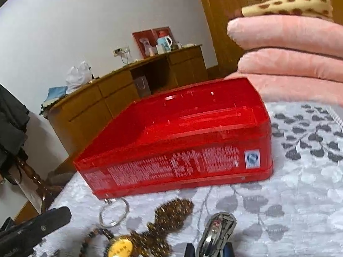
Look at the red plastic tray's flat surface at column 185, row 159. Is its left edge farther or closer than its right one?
farther

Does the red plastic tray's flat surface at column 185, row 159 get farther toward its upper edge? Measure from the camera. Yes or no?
no

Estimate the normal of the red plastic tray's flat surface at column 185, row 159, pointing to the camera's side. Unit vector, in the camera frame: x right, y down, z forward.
[-0.22, 0.43, -0.88]

